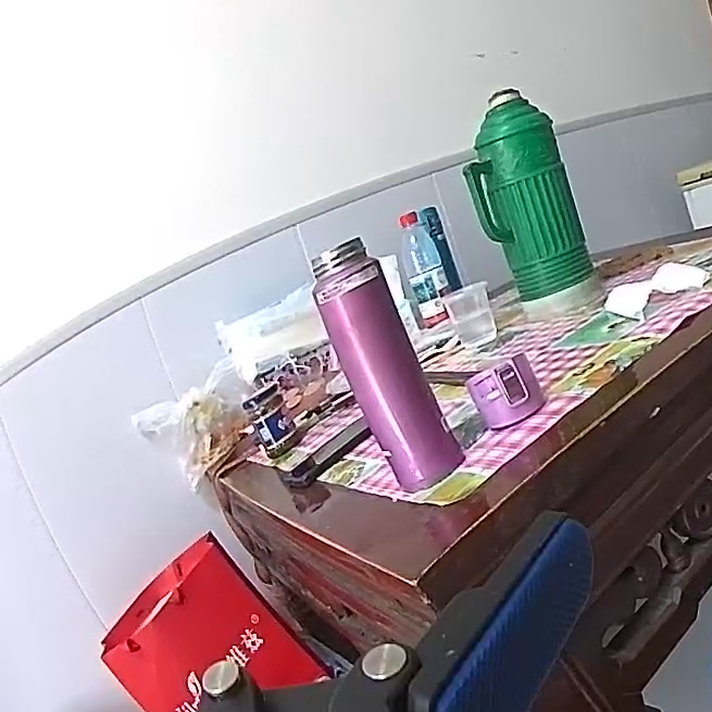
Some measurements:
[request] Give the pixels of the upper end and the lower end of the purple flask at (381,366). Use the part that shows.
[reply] (332,248) and (439,480)
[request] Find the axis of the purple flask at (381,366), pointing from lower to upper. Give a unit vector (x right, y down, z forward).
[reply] (-0.45, -0.89, -0.09)
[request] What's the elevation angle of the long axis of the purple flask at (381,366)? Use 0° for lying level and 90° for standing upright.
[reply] 87°
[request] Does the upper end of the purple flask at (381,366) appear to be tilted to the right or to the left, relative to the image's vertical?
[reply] to the left
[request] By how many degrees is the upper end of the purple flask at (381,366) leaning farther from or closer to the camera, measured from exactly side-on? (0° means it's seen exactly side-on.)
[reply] closer to the camera by 7°
